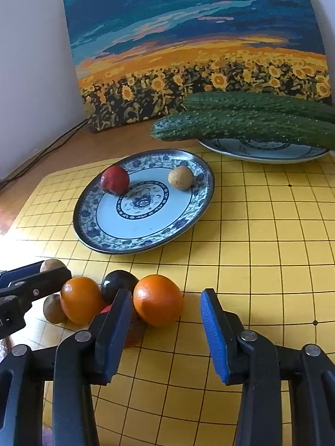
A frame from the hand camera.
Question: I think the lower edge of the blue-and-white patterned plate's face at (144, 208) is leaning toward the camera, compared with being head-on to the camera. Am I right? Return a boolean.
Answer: True

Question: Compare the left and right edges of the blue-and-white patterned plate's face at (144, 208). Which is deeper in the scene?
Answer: Left

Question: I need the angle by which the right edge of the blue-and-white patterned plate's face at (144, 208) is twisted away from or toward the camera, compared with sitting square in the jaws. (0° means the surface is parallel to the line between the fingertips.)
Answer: Toward by 14 degrees

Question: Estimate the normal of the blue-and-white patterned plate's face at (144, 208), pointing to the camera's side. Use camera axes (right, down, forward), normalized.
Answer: (-0.23, -0.65, -0.73)

